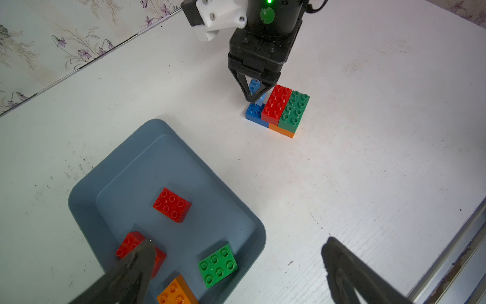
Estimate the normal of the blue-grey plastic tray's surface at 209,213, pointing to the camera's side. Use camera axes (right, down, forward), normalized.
[-0.07, -0.35, -0.93]
